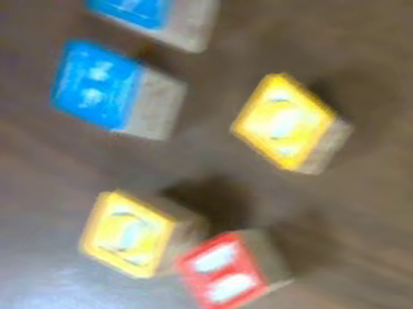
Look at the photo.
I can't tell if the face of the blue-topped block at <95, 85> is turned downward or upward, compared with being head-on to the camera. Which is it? Up.
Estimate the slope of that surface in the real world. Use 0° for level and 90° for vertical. 2 degrees.
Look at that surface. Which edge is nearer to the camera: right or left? Right.
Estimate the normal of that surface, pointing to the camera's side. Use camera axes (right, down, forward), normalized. x=-0.48, y=-0.11, z=-0.87
